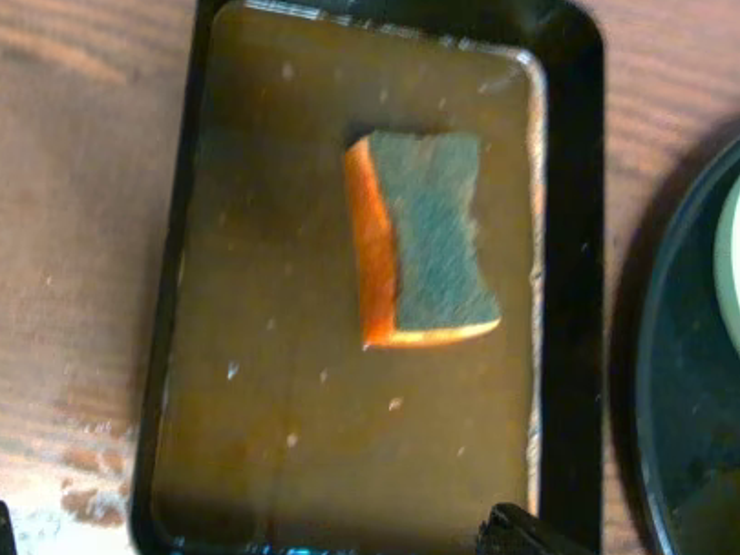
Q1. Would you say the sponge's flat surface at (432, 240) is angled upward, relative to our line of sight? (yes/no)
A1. Yes

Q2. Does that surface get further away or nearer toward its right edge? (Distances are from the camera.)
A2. Further away

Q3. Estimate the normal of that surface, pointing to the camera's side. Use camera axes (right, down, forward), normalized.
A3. x=0.27, y=-0.24, z=-0.93

